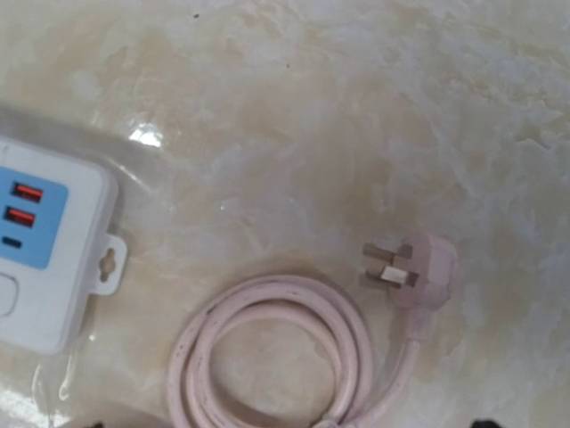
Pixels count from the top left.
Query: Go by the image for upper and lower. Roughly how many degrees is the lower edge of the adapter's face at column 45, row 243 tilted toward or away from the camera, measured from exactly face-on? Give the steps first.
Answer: Normal (right, down, forward): [0.22, -0.06, -0.97]
Result: 0°
